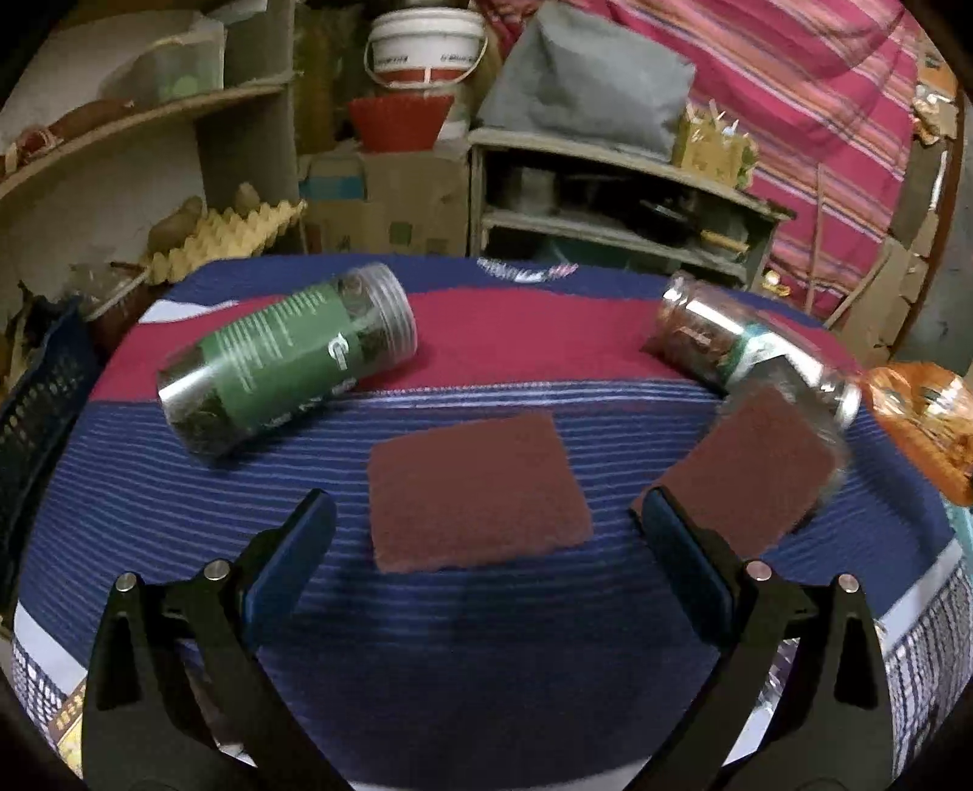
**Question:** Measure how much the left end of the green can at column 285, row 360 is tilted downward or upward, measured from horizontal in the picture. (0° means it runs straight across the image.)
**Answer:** Down by 27 degrees.

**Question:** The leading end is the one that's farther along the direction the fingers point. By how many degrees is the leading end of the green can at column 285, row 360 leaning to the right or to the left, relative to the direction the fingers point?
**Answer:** Right by 51 degrees.

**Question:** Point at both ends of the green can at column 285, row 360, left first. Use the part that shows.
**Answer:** column 169, row 426 and column 408, row 302

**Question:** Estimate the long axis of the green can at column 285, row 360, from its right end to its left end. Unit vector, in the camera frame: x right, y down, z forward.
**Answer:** (-0.73, 0.46, -0.50)

